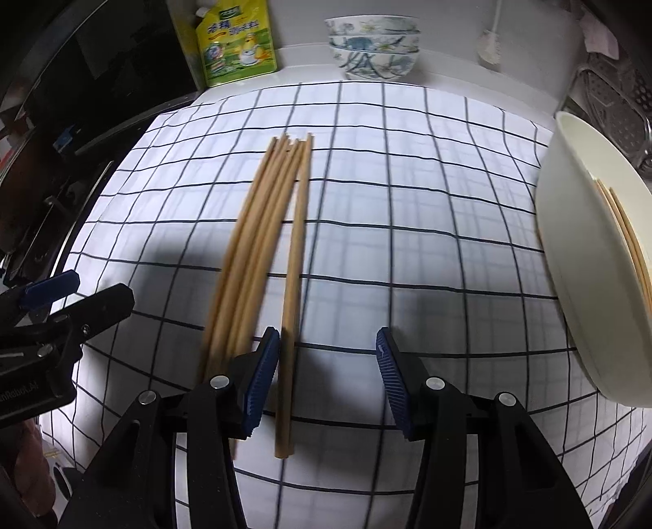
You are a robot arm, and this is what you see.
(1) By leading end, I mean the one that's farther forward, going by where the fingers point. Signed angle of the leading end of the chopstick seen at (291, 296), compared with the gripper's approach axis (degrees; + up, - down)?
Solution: 51
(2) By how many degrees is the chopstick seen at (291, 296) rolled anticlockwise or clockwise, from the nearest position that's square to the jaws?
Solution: clockwise by 2°
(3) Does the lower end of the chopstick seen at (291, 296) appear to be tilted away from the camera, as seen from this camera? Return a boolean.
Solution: false
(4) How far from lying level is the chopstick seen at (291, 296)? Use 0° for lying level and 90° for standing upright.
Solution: 0°
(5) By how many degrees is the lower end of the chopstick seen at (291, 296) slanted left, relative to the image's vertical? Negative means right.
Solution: 5
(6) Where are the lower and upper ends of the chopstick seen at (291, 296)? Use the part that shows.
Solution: (282, 458) and (311, 134)
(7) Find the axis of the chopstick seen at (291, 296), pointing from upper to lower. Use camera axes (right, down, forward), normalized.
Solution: x=-0.03, y=0.89, z=-0.46
